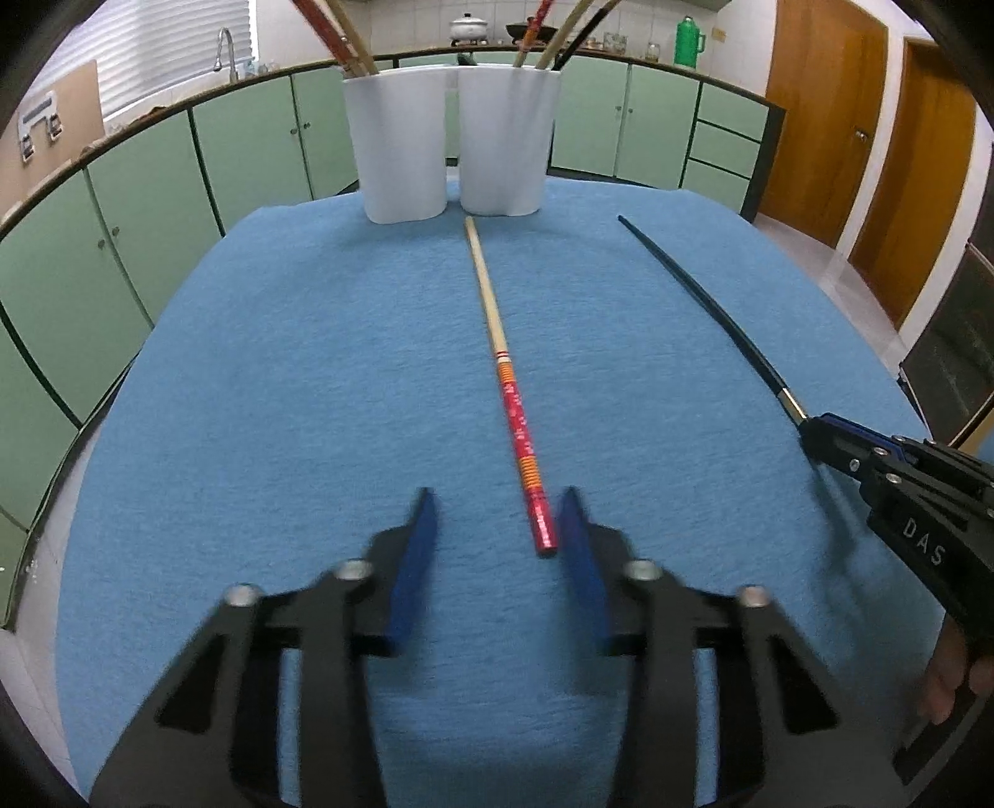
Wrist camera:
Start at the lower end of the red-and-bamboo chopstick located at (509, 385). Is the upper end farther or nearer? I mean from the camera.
farther
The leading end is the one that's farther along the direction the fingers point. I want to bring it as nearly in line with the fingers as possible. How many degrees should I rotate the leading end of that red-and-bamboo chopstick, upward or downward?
turn it 36 deg down
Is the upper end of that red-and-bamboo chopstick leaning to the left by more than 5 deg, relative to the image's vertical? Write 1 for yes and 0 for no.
1
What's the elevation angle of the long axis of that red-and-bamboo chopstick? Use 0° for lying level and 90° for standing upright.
1 deg
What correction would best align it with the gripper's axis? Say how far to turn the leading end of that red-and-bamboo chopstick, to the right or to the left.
turn it 11 deg right
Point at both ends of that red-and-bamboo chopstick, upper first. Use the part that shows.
(468, 216) and (548, 555)
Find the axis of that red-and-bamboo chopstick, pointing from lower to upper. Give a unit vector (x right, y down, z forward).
[-0.16, -0.77, 0.62]
